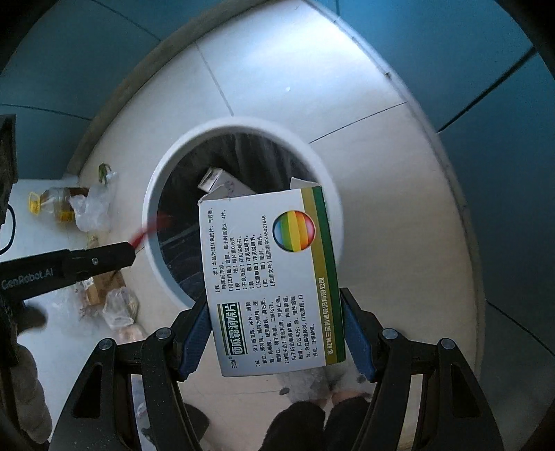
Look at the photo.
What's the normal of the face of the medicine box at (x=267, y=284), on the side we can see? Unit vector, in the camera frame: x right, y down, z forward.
x=0.10, y=-0.24, z=-0.97

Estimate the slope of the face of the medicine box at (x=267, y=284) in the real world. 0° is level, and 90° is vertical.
29°

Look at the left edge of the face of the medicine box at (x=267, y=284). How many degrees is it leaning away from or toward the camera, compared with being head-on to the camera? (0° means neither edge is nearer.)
3° toward

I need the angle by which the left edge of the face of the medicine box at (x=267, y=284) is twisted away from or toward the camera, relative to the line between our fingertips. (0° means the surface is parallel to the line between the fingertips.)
5° toward

